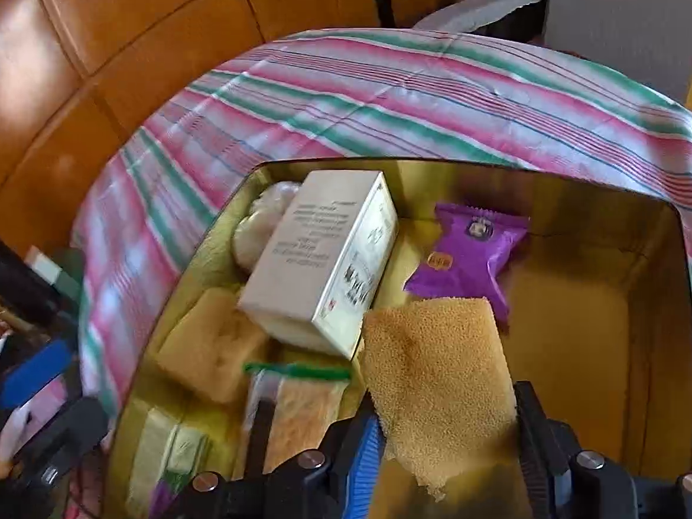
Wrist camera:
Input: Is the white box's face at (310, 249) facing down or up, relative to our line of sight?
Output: up
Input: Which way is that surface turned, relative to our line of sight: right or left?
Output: left
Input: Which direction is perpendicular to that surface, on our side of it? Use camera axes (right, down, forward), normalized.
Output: (-0.33, -0.56, -0.76)
